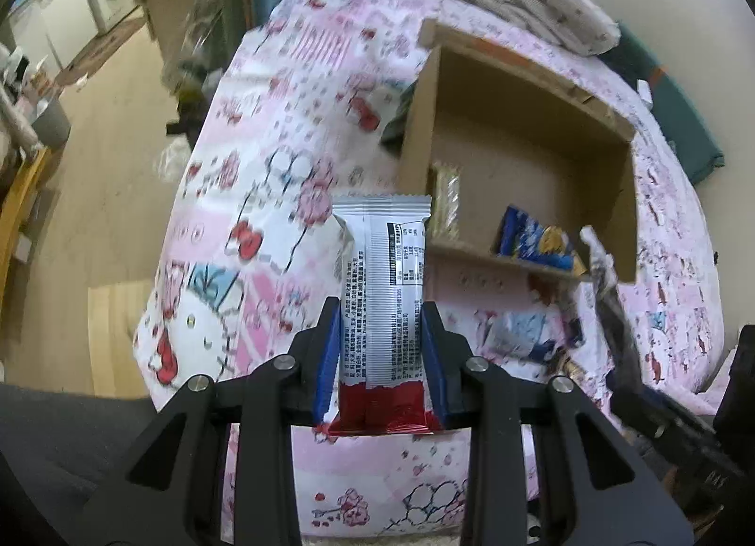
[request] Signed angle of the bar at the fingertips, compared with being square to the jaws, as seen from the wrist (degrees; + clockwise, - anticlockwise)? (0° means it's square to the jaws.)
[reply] 2
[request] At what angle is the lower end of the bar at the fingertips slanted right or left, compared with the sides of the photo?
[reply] 2° left
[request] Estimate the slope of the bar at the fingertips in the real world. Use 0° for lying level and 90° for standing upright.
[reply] 11°
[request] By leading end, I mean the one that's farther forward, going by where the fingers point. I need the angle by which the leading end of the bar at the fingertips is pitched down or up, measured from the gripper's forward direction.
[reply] 61° up
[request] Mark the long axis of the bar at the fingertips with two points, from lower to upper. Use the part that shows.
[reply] (379, 439) and (386, 194)
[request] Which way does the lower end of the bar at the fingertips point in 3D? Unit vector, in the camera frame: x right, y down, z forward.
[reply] (-0.03, 0.99, -0.10)
